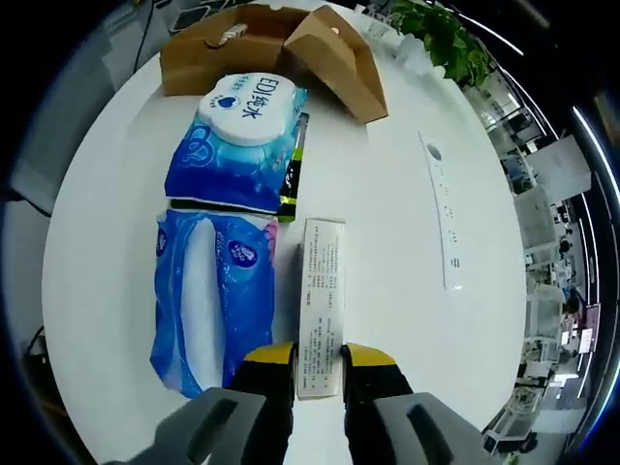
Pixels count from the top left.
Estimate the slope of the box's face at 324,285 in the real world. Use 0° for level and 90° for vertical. 4°
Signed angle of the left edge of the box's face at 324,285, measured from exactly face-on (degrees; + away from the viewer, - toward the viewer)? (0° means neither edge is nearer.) -18
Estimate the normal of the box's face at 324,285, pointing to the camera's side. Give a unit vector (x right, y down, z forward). x=0.24, y=-0.26, z=-0.93
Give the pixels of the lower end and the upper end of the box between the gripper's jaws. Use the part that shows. 317,400 and 326,220
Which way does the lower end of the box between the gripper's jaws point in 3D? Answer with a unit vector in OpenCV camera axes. x=-0.06, y=0.94, z=-0.32
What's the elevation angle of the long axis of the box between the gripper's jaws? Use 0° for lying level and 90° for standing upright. 1°
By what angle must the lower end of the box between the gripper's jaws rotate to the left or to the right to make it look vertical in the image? Turn it to the right by 3°
